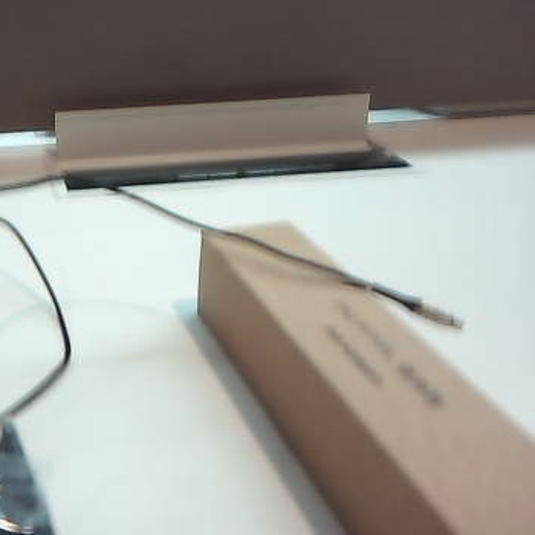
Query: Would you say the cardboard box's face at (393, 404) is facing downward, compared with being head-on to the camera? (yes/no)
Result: no
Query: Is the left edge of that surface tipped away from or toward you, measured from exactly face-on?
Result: toward
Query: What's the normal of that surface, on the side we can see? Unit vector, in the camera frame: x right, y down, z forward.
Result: [0.08, -0.86, -0.51]
